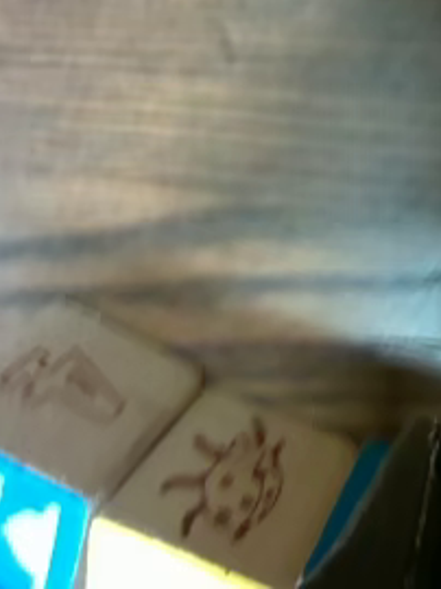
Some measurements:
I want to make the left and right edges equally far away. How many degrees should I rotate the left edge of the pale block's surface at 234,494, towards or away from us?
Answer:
turn it away from us by 8 degrees
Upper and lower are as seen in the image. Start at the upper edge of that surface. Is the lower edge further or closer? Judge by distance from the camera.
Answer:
closer
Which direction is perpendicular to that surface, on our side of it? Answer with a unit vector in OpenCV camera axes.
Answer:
(0.12, -0.79, -0.61)
